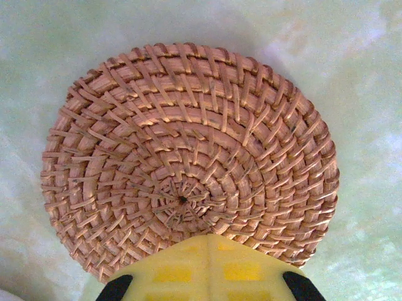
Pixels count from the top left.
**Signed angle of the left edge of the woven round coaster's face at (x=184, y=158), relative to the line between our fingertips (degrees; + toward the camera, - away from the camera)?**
-1

